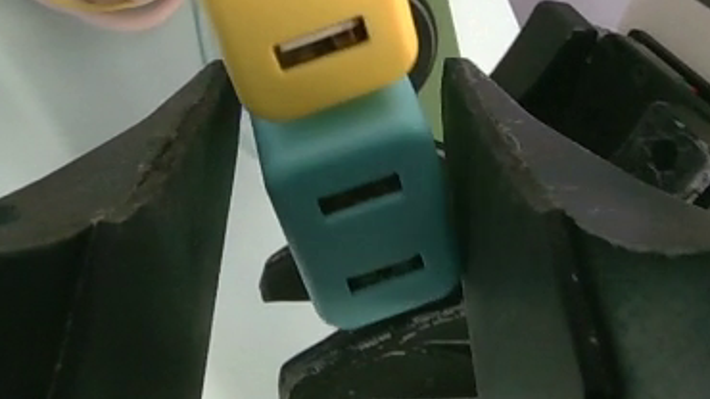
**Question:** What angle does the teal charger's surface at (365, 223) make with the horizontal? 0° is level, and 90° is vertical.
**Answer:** 48°

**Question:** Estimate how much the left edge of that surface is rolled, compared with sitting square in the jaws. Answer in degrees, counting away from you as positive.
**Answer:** -10

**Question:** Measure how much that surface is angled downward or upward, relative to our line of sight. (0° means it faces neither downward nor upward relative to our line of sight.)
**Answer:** Down by 42°

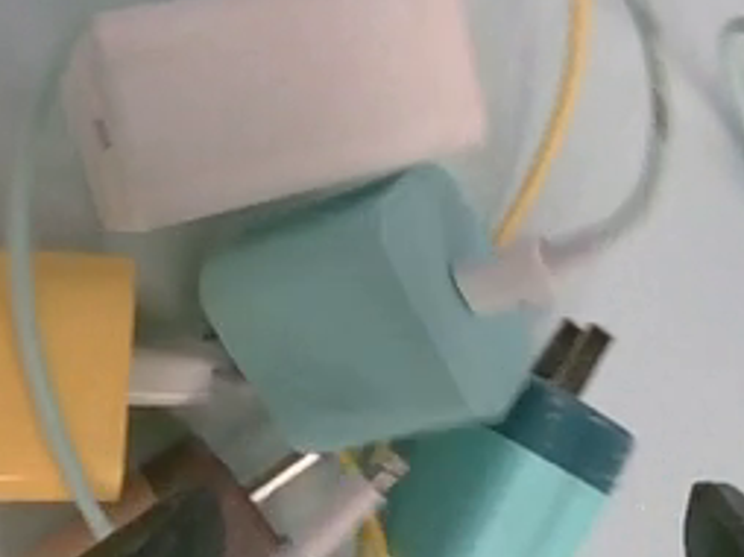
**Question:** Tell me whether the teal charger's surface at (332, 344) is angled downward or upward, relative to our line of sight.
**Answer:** Down

